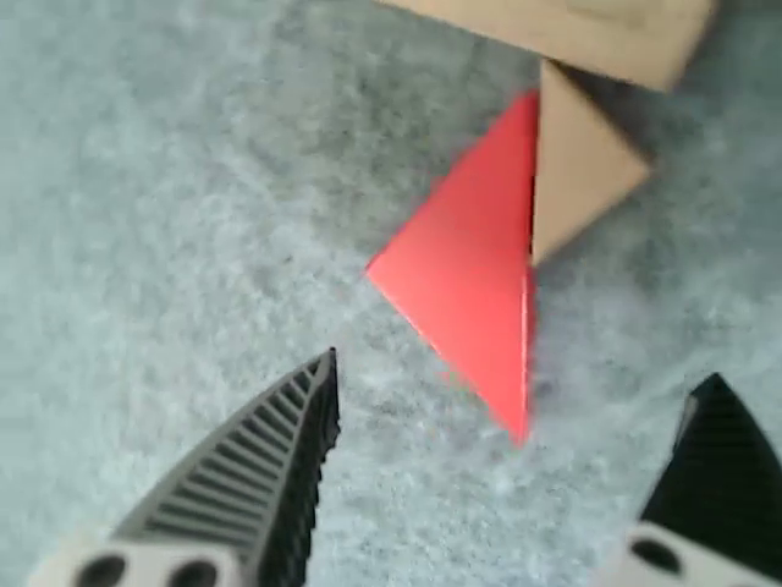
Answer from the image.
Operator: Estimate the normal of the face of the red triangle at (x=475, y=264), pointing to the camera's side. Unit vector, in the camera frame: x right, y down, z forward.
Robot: (-0.43, 0.34, -0.84)
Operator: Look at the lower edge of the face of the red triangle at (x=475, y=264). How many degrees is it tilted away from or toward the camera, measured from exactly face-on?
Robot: Away from the camera by 18 degrees
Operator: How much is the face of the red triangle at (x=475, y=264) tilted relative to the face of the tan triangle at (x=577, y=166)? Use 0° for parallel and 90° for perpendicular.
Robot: 1 degree
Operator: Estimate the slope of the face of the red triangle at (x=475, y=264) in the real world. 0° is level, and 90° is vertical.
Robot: 2 degrees
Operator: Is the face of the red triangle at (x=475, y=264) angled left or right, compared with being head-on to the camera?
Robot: Left
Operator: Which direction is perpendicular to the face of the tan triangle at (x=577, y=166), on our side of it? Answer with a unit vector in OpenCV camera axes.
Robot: (-0.44, 0.34, -0.83)
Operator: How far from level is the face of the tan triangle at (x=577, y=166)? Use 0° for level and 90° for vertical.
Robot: 2 degrees
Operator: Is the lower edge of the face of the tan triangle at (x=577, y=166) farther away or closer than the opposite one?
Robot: Farther away
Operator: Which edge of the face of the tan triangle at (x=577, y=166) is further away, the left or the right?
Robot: The left edge
